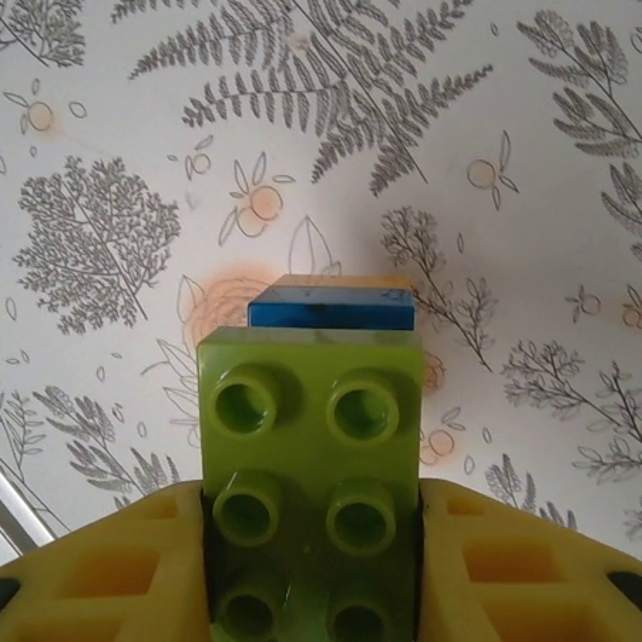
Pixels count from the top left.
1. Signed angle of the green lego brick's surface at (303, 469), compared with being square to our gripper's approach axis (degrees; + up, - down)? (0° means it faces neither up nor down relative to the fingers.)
16
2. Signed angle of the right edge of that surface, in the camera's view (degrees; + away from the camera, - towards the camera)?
-5
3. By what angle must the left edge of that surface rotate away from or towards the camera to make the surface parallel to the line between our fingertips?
Turn it 5 degrees towards the camera.
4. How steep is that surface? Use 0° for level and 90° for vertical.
5 degrees.
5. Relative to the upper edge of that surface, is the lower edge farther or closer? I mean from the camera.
Farther.
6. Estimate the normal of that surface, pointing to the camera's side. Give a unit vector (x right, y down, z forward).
[-0.05, 0.19, -0.98]
